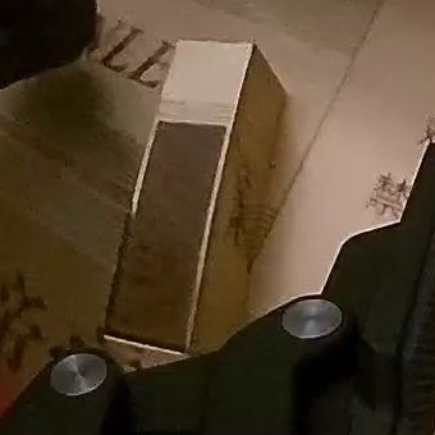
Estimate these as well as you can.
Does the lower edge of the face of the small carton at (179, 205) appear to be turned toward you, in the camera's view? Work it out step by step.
Normal (right, down, forward): (-0.41, -0.32, -0.86)
Result: Yep.

